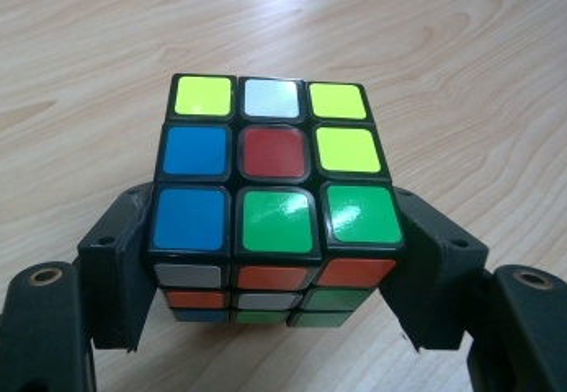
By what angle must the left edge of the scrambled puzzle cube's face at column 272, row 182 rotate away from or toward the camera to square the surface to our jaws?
Turn it 1 degree away from the camera
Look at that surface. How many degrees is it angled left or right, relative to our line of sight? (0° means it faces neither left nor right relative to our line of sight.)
8 degrees right
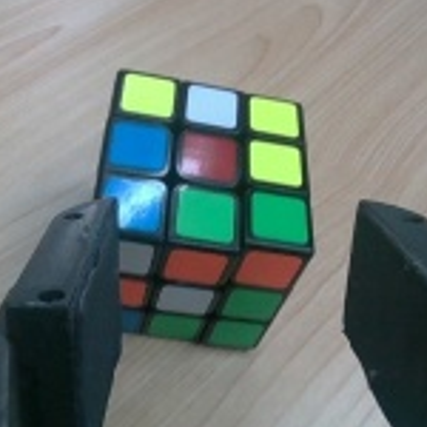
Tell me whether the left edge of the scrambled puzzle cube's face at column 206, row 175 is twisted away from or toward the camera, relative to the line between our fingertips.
Toward
